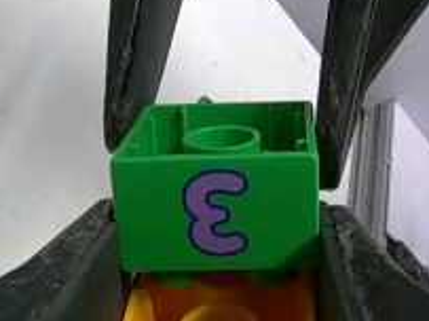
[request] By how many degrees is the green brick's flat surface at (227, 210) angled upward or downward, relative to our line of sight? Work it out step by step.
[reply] Normal (right, down, forward): [-0.08, 0.31, -0.95]
Result: Down by 21 degrees.
